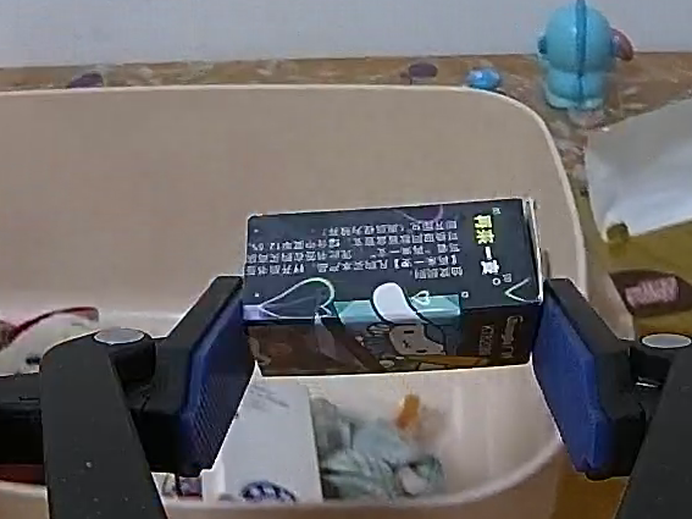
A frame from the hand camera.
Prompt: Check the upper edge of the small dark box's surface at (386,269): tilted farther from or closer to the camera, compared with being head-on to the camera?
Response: Farther.

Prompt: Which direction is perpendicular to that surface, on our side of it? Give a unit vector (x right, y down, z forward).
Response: [-0.05, -0.57, -0.82]

